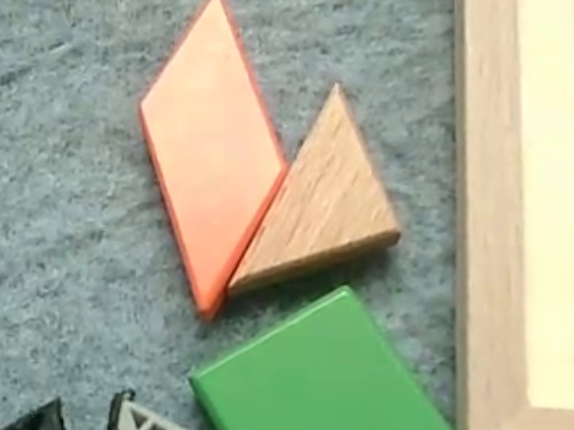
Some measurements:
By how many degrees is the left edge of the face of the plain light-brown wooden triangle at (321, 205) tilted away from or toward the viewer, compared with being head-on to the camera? Toward by 3 deg
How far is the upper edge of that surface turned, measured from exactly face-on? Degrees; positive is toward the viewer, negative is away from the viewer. -24
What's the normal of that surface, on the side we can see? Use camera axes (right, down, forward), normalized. (0.01, -0.40, -0.92)
